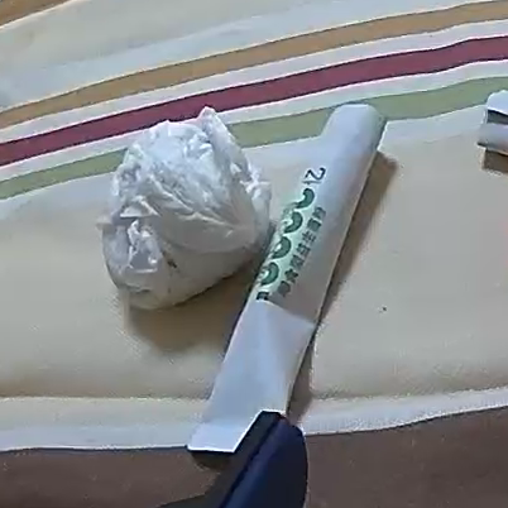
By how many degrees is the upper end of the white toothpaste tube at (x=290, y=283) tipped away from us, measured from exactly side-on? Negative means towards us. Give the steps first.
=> Ends: upper (x=366, y=104); lower (x=223, y=465)
Axis, lower to upper (right, down, forward): (0.37, -0.83, 0.42)
Result: 25
